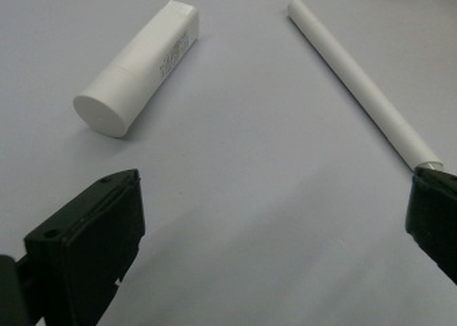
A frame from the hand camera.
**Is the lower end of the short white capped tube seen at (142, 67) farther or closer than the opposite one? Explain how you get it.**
Ends: lower (92, 128); upper (192, 5)
Axis, upper to lower (right, down, forward): [-0.33, 0.78, -0.54]
Result: Closer

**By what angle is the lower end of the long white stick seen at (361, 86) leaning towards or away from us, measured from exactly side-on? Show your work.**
Ends: lower (432, 175); upper (291, 0)
Axis, upper to lower (right, down, forward): [0.36, 0.81, -0.47]
Result: Towards by 31 degrees

